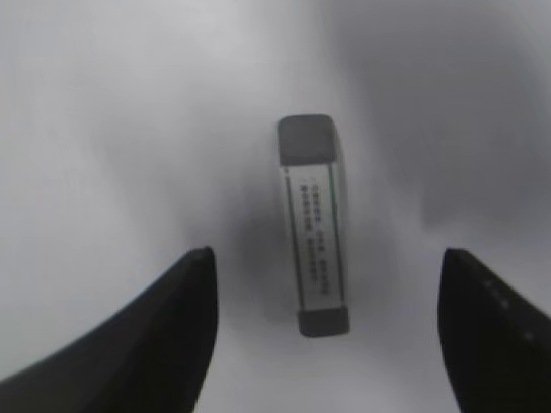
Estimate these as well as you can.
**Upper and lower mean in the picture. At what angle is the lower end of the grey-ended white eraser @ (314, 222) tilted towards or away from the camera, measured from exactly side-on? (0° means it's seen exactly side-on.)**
26° away from the camera

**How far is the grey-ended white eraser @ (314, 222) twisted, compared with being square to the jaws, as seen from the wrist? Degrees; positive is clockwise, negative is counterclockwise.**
-6

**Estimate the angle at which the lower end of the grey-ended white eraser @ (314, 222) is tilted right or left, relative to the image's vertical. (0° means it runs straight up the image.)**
6° right

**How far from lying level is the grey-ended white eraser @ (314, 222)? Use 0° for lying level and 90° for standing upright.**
2°

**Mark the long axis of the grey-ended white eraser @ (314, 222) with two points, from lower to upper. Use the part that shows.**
(325, 336) and (304, 115)

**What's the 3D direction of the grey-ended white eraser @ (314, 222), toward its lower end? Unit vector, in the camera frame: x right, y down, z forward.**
(0.12, 0.92, 0.38)

